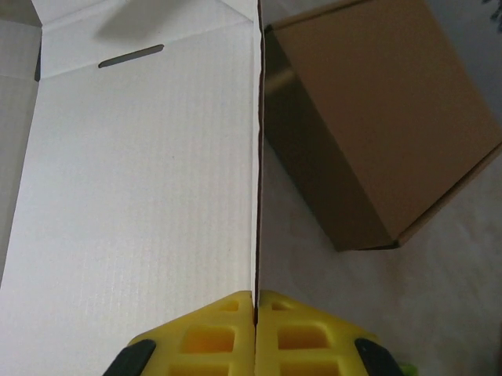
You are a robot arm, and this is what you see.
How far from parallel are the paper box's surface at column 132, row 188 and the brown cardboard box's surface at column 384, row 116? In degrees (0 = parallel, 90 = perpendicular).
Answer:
37 degrees
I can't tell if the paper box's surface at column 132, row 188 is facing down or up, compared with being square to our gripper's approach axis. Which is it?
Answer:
up
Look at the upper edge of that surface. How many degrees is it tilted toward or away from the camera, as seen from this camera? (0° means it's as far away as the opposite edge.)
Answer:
away by 17 degrees
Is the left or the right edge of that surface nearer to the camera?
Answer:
right
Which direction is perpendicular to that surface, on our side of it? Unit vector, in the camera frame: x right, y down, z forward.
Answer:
(-0.27, -0.24, -0.93)
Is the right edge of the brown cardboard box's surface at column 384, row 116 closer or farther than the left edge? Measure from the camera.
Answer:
farther
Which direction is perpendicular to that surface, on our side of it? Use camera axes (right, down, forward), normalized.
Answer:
(0.36, -0.22, -0.91)
